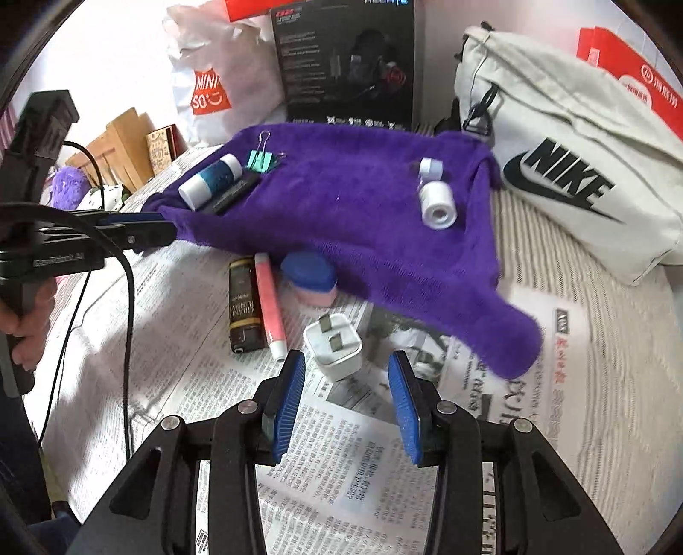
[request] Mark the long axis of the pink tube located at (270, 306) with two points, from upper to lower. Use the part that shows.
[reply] (260, 252) and (281, 359)
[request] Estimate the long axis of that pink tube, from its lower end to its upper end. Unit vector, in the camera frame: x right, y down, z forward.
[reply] (-0.30, -0.76, 0.57)
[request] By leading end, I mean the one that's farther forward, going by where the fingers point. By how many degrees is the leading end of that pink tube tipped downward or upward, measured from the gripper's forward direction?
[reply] up by 42 degrees
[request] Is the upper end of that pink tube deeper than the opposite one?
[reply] yes
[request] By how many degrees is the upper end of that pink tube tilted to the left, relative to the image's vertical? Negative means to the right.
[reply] 11
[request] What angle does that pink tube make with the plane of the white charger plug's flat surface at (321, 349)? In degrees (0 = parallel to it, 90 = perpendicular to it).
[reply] 2 degrees
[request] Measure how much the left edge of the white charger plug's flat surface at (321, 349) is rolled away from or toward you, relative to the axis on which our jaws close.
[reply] away by 5 degrees
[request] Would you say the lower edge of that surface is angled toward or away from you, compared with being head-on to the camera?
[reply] toward
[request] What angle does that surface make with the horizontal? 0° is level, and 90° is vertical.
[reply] 2 degrees
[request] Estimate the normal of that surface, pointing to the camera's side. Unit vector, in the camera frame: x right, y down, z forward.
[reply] (-0.11, -0.59, -0.80)
